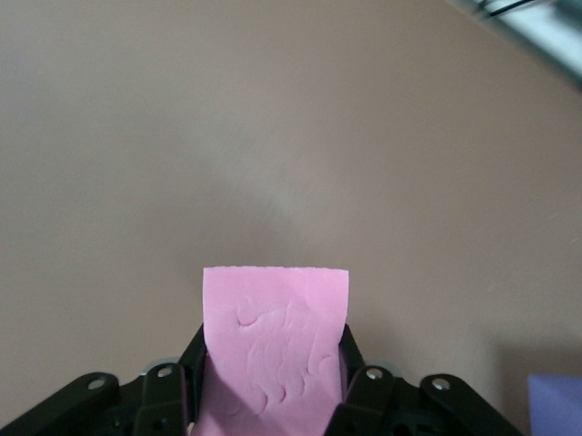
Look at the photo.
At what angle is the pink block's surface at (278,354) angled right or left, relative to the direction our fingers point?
5 deg right.

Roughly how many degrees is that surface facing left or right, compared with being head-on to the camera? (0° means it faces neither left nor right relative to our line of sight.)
1 deg right.

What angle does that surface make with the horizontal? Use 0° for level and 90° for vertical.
14 deg.

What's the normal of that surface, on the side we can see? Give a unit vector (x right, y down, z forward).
(0.05, -0.20, -0.98)

